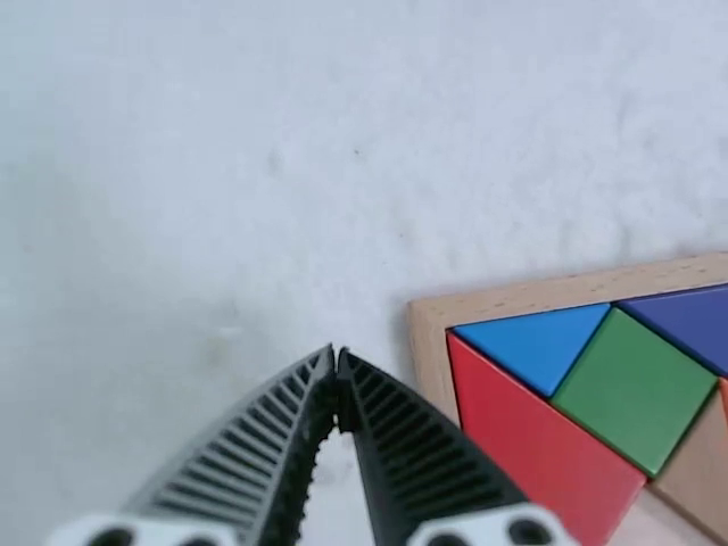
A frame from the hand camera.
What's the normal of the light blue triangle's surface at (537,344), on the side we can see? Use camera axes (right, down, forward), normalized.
(-0.04, -0.20, -0.98)
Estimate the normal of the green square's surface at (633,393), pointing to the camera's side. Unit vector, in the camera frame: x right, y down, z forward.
(-0.05, -0.17, -0.98)
